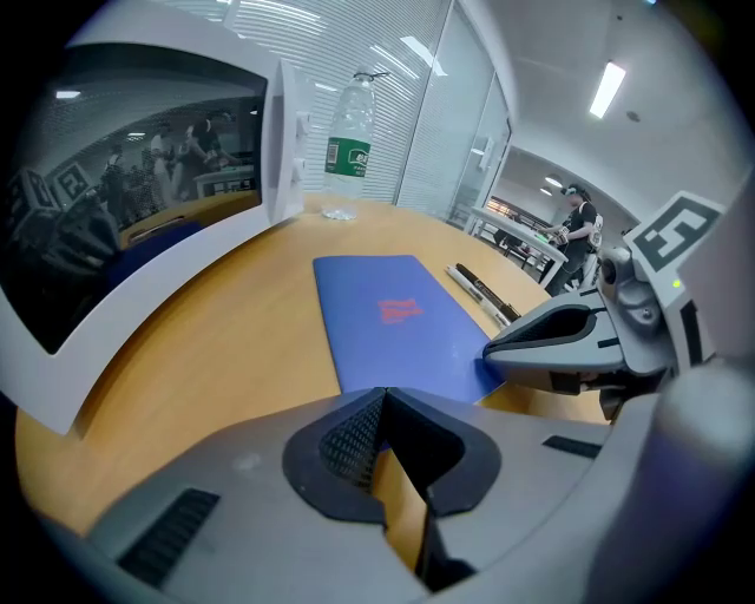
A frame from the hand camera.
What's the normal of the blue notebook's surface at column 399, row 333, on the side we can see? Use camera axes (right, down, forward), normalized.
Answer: [0.19, -0.74, -0.64]
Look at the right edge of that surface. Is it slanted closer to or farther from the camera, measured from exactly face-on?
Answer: farther
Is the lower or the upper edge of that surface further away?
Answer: upper
